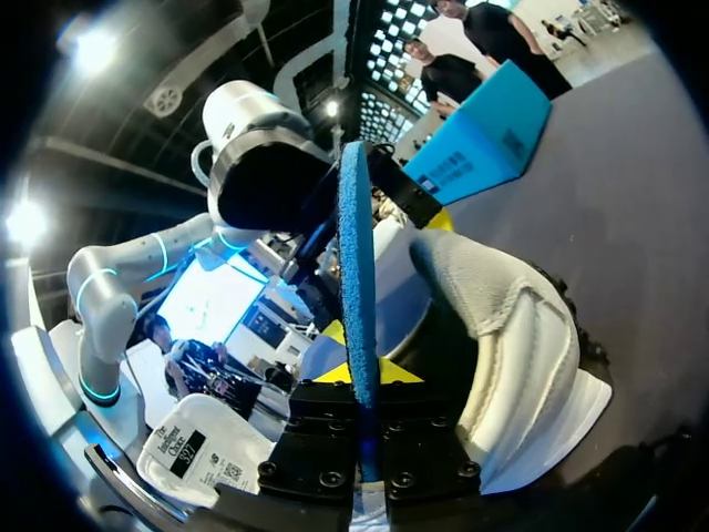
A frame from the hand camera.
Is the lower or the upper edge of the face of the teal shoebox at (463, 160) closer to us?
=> The upper edge.
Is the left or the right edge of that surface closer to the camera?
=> The right edge.
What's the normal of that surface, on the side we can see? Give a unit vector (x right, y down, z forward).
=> [-0.62, 0.78, -0.03]
